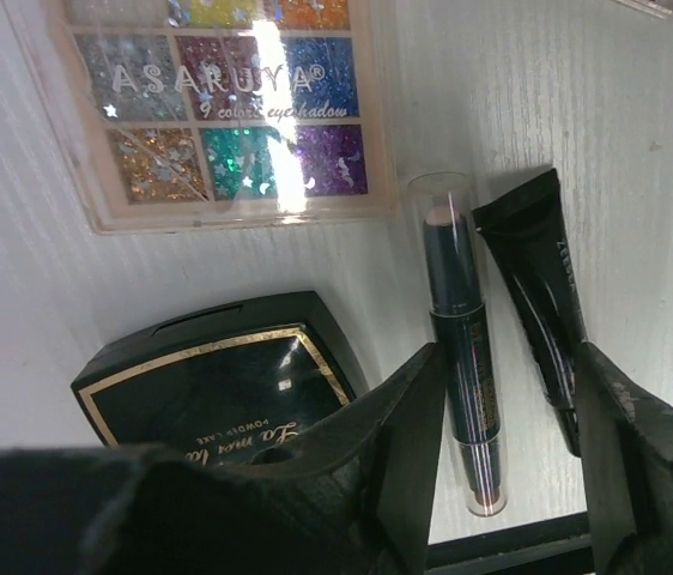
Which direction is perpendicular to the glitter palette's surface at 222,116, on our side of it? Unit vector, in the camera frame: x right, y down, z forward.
(-0.13, 0.44, -0.89)
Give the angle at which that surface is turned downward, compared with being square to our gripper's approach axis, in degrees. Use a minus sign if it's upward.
-24
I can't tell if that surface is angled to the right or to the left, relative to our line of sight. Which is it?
left
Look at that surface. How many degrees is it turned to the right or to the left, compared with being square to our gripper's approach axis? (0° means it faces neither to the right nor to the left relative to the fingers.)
right by 10 degrees
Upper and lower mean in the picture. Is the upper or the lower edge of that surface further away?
lower
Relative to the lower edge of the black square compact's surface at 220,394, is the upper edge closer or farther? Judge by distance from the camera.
closer
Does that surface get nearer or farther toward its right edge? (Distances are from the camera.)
nearer
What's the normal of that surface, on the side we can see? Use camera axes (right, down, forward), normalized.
(-0.11, 0.39, -0.92)
